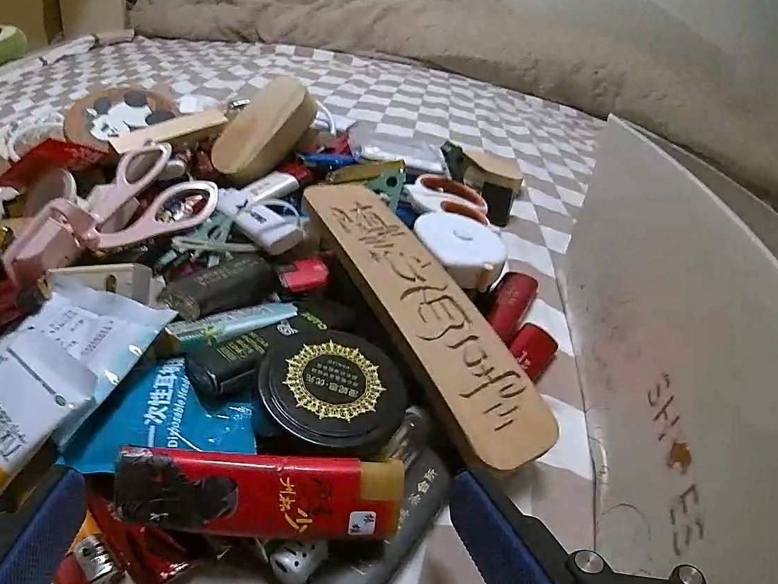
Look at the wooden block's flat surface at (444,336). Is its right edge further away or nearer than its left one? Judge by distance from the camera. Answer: further away
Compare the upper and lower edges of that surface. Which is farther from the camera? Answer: the upper edge
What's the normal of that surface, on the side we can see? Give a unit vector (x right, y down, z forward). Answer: (0.26, -0.74, -0.62)
